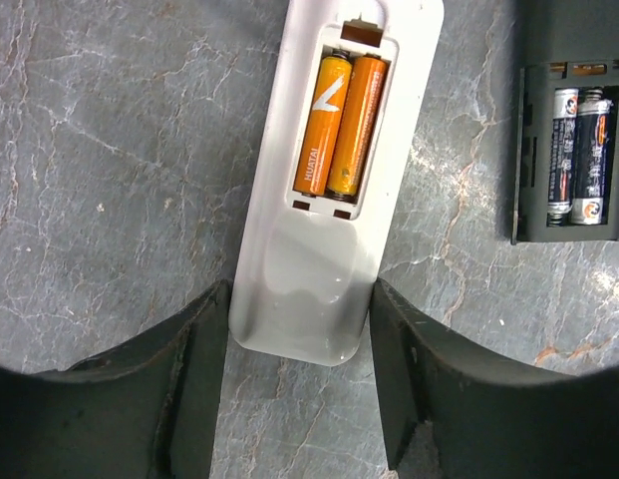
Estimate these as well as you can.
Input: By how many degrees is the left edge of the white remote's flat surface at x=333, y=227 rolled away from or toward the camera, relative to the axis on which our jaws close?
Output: Toward by 1 degree.
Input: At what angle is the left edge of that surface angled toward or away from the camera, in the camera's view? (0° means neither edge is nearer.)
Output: Toward by 5 degrees.
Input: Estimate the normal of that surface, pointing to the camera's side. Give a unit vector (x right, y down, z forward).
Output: x=0.02, y=0.19, z=-0.98
